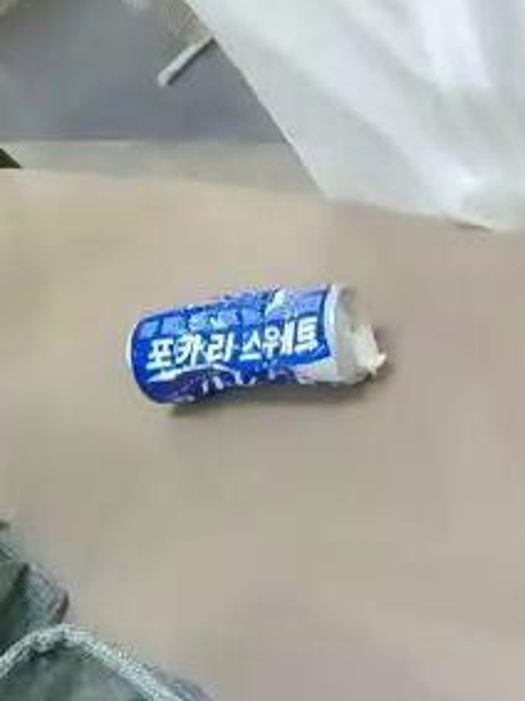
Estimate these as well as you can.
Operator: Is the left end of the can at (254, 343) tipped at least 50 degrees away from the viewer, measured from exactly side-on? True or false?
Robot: False.
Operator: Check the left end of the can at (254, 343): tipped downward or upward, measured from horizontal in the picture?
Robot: Down.
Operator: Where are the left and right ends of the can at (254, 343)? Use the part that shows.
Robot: (129, 363) and (380, 326)
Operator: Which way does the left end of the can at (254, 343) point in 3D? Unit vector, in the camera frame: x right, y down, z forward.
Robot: x=-0.88, y=0.13, z=0.45
